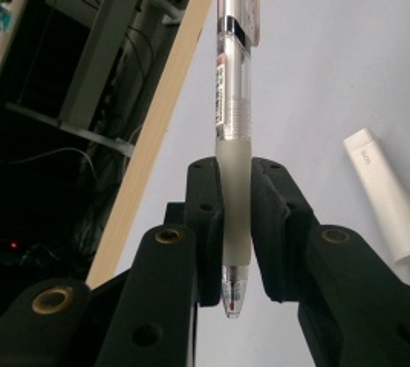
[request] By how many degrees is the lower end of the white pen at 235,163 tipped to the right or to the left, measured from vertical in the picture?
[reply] right by 1 degree
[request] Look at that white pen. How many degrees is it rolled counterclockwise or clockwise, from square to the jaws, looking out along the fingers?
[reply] CCW by 1 degree
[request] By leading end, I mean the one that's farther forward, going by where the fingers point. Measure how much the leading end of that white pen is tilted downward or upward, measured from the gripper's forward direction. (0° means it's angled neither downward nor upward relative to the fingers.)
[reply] up by 70 degrees
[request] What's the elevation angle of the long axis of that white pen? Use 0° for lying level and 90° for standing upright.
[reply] 13 degrees
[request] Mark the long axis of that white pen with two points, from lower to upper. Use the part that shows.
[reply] 237,317 and 232,0
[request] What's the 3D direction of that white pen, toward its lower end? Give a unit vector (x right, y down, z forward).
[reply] [0.01, 1.00, -0.04]
